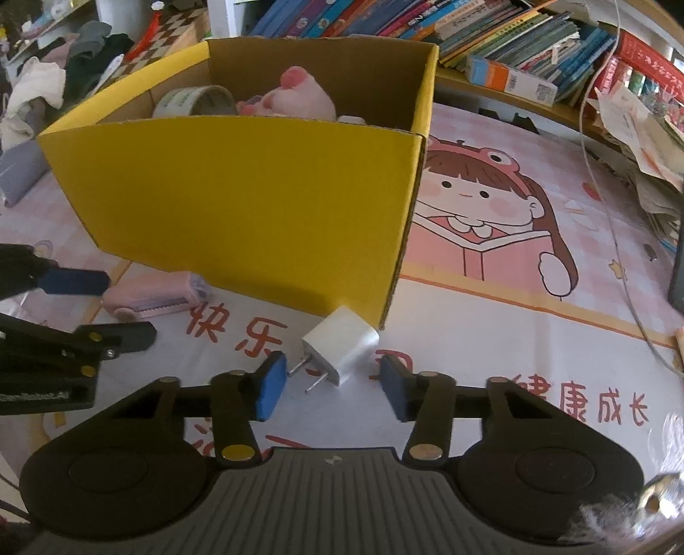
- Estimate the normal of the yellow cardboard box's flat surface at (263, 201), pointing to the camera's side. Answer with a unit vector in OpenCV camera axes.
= [-0.27, 0.76, -0.59]
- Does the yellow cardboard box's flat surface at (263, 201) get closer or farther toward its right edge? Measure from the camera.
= Closer.
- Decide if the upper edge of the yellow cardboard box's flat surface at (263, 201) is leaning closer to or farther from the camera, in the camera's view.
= Closer.
